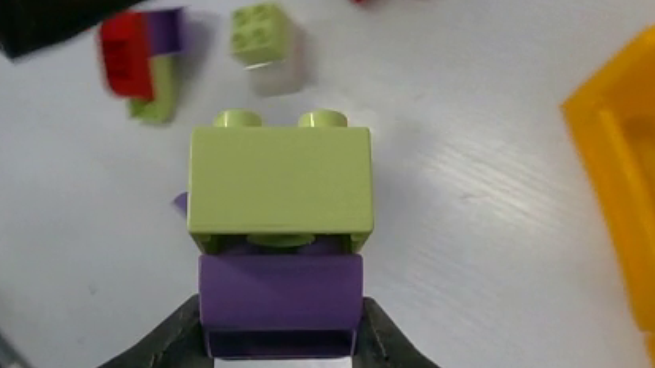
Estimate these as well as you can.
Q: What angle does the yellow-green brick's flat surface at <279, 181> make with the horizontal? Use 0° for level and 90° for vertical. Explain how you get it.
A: Normal (right, down, forward): (0.13, -0.28, -0.95)
Up: (-0.42, -0.22, -0.88)
Result: 33°
